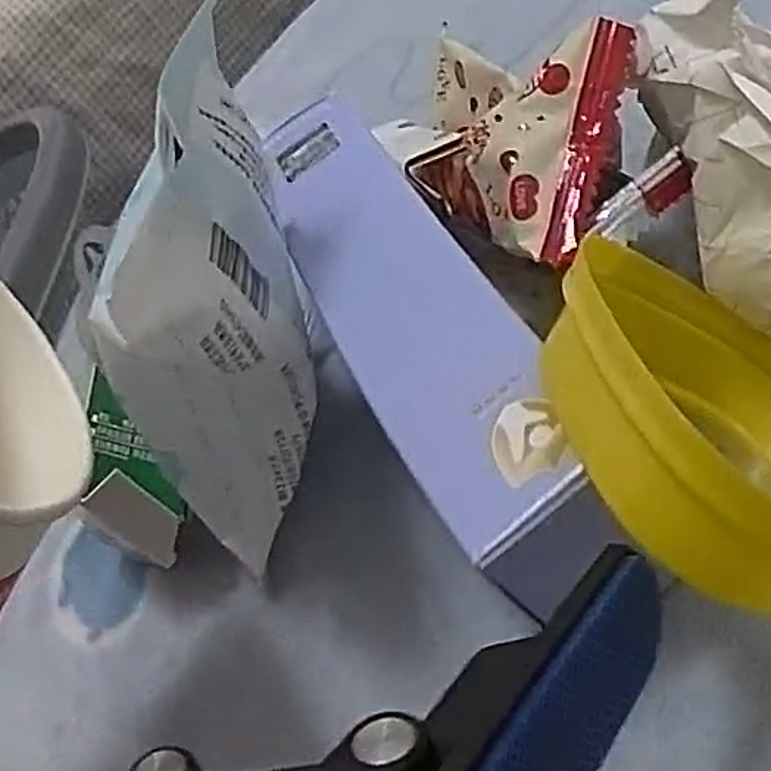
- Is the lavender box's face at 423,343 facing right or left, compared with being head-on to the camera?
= Left
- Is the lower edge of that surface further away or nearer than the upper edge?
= Nearer
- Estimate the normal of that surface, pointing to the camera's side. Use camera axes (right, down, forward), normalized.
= x=-0.51, y=-0.54, z=-0.67
